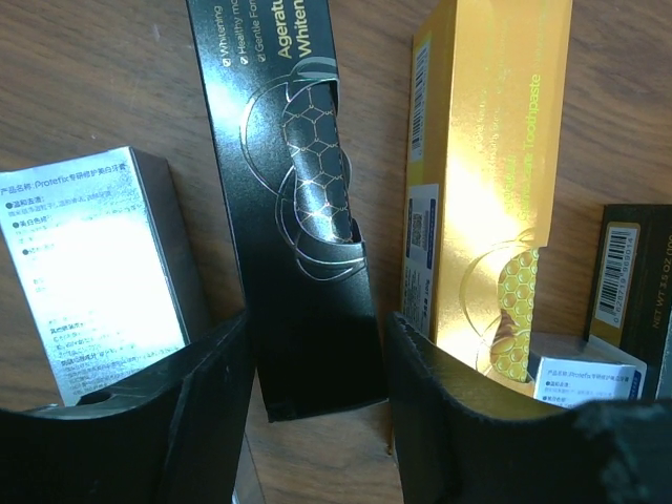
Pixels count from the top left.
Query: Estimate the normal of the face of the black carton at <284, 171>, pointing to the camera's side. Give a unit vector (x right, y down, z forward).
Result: (0.07, 0.12, -0.99)
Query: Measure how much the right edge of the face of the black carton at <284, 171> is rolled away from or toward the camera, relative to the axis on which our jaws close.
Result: 4° away
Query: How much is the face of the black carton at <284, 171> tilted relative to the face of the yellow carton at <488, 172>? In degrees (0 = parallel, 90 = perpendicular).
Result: 2°
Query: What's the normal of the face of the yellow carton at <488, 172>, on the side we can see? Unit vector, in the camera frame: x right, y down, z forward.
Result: (0.10, 0.12, -0.99)
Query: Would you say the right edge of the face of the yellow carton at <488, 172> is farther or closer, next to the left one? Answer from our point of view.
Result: Farther
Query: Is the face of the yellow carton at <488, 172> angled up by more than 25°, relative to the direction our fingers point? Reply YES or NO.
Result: YES
